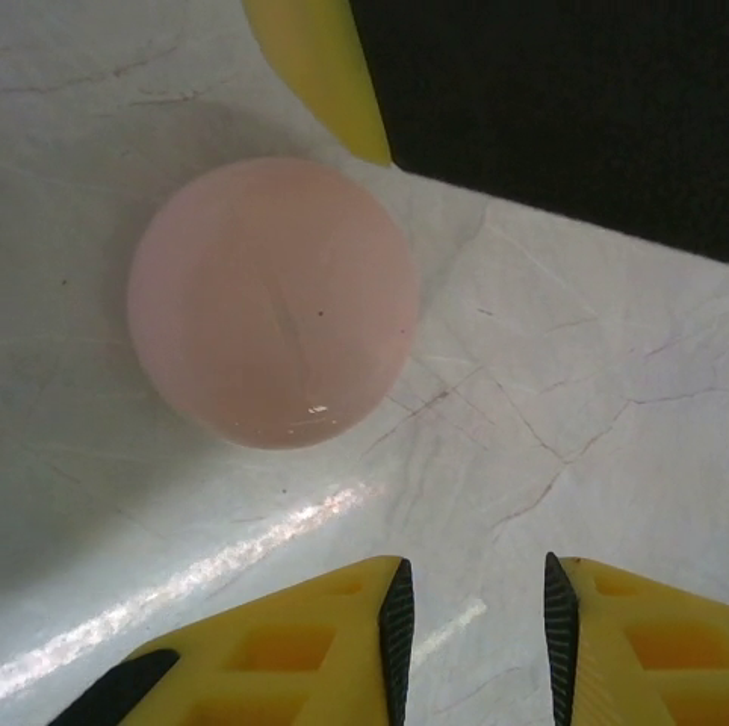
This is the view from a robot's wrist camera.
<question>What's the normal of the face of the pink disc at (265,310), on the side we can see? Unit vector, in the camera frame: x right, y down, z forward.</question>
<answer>x=0.52, y=0.14, z=-0.84</answer>
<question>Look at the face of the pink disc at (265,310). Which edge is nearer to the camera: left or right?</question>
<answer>Left.</answer>
